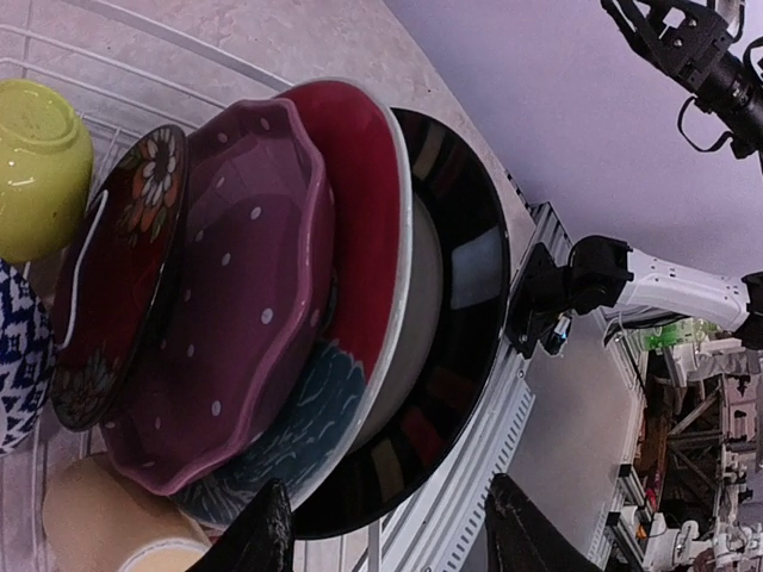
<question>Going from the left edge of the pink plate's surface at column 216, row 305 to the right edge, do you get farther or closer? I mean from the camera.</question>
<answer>closer</answer>
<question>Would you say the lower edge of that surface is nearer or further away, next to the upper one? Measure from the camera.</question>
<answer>nearer</answer>
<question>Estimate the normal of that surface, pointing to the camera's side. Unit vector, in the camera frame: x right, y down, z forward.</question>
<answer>(-0.53, -0.30, -0.79)</answer>
